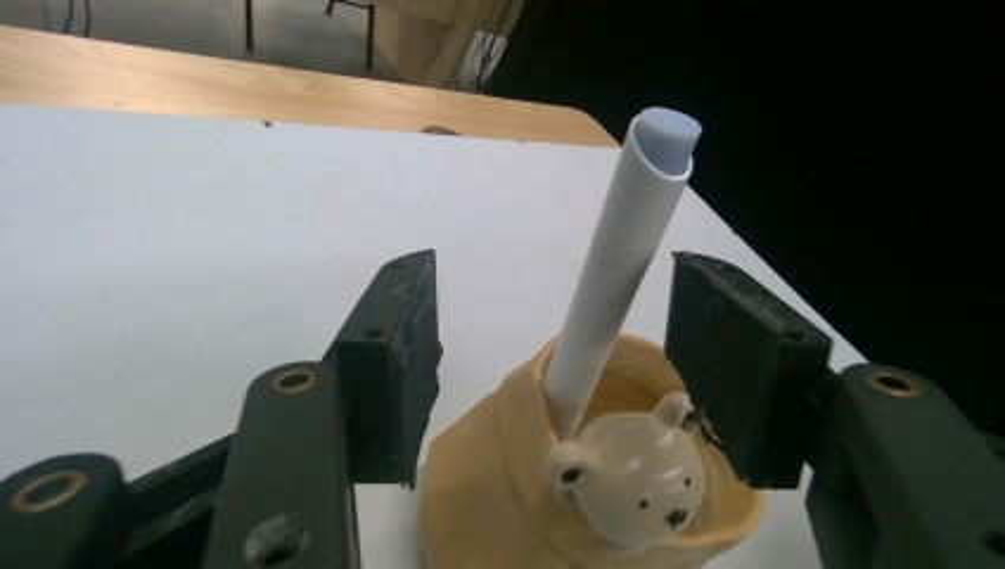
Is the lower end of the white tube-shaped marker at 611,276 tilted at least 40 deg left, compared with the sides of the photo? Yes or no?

No

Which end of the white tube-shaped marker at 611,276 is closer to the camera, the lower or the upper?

The upper end

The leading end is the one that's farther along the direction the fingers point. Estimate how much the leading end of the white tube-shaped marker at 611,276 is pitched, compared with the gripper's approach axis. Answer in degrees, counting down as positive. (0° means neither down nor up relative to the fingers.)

67

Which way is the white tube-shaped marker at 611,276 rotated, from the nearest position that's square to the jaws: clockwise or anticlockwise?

Clockwise

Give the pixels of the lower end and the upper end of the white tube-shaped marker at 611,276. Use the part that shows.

549,432 and 675,111

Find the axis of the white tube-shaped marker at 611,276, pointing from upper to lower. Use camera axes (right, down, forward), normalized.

x=-0.16, y=0.74, z=0.65

